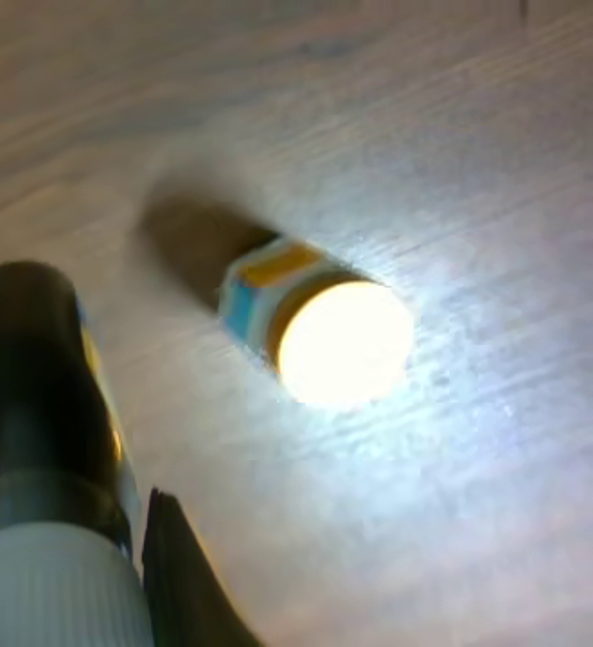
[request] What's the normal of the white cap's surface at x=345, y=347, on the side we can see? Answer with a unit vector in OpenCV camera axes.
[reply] (0.41, 0.34, -0.85)
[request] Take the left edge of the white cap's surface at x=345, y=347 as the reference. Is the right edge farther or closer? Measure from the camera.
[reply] Farther.
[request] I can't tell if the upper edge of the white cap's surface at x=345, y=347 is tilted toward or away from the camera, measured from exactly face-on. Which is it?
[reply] Toward the camera.
